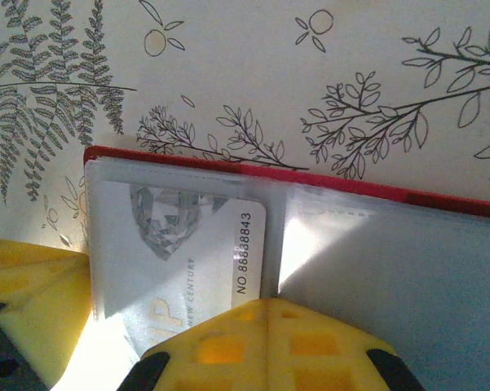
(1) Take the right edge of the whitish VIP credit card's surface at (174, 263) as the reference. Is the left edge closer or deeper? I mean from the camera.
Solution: Deeper
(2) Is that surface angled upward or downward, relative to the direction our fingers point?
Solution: Up
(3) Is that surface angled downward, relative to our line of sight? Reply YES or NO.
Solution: YES
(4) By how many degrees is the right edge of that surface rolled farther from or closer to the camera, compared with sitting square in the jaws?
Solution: Closer by 18°
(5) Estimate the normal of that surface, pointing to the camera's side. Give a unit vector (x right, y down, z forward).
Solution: x=-0.35, y=0.20, z=-0.91
